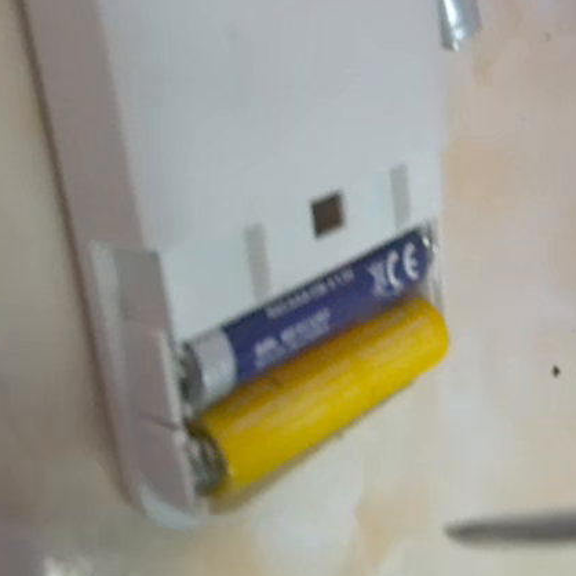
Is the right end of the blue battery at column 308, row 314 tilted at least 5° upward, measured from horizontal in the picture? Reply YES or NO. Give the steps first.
Ends: right column 437, row 247; left column 176, row 383
Result: YES
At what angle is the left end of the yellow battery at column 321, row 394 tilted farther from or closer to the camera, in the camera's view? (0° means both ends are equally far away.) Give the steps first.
Ends: left column 194, row 472; right column 443, row 318
Axis, right to left (right, down, forward): x=-0.75, y=0.35, z=-0.57
Result: Closer by 34°
